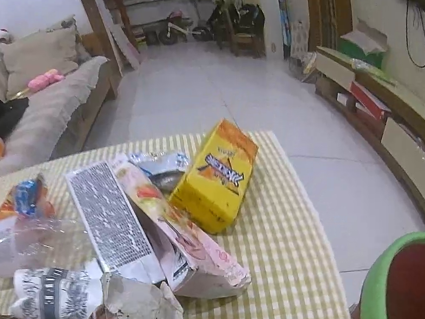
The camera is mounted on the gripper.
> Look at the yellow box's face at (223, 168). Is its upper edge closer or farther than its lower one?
Farther.
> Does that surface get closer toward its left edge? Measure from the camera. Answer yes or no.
Yes.
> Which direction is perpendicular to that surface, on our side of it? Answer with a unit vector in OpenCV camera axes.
x=0.55, y=-0.59, z=-0.60
